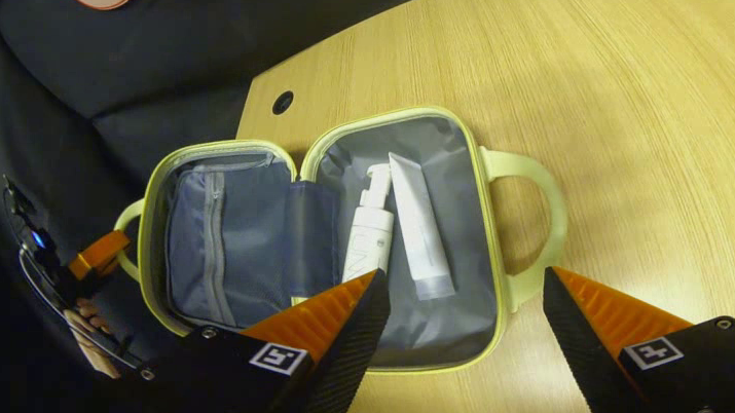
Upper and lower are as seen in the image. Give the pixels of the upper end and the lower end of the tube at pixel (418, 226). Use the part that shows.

(401, 152) and (438, 299)

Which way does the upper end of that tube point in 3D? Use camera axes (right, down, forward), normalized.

x=-0.13, y=-0.94, z=0.30

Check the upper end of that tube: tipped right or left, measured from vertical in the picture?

Left

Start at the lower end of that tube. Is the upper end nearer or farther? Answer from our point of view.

Farther

